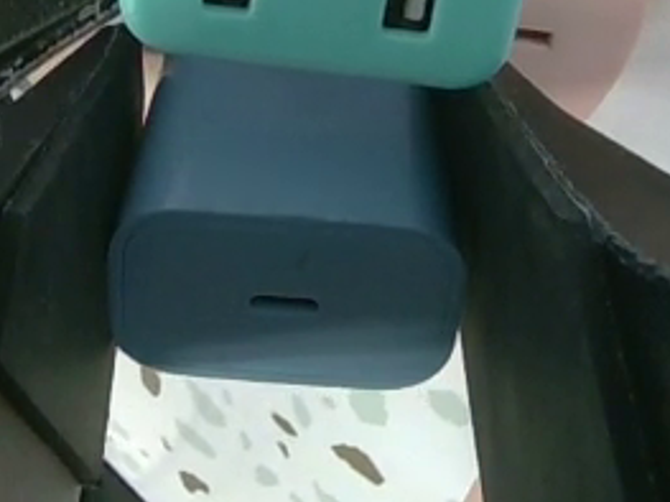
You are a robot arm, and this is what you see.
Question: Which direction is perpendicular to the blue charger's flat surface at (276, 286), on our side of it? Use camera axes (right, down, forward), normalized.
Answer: (0.02, 0.68, -0.73)

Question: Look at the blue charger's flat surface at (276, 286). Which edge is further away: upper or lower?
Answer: The lower edge

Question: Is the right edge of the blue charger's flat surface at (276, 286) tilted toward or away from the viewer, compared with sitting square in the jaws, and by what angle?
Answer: 0 degrees

